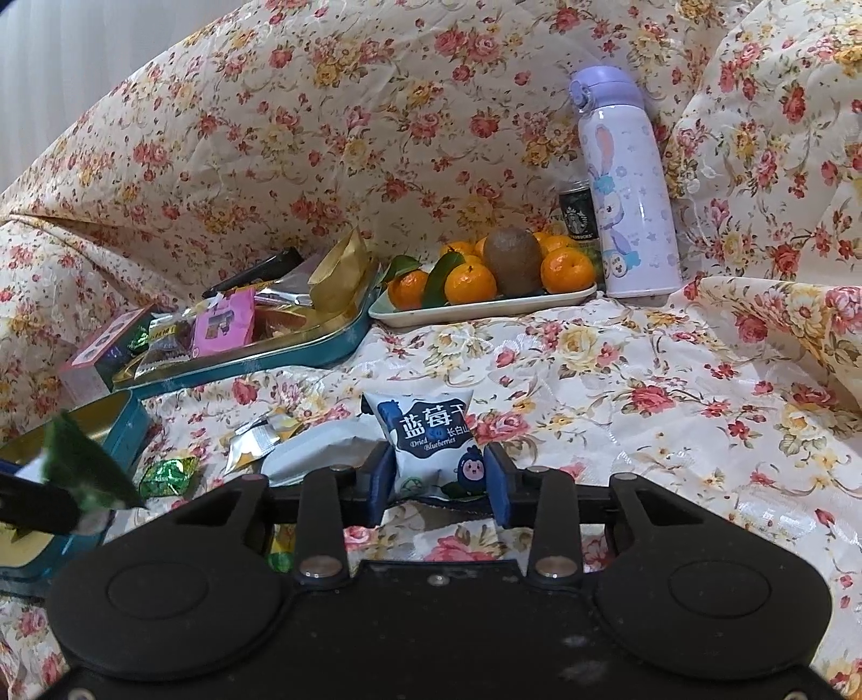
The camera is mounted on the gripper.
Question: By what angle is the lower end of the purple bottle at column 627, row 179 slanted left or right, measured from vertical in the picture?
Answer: Right by 12 deg.

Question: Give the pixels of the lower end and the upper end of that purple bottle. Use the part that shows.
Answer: column 644, row 297 and column 597, row 64

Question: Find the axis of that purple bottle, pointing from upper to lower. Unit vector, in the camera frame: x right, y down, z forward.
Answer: (0.14, 0.98, 0.13)

